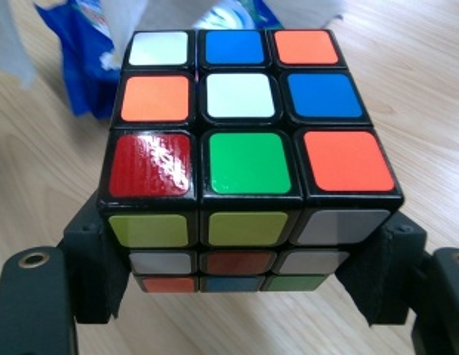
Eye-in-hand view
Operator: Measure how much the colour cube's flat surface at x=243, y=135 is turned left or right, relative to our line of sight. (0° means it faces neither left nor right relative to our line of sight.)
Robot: 7 degrees right
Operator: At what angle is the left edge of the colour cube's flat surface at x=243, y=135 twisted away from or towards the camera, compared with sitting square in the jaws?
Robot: 1 degree away
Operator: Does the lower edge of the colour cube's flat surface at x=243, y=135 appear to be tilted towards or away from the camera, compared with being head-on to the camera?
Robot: Towards
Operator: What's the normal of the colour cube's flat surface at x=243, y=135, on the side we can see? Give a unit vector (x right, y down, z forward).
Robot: (0.06, -0.49, -0.87)
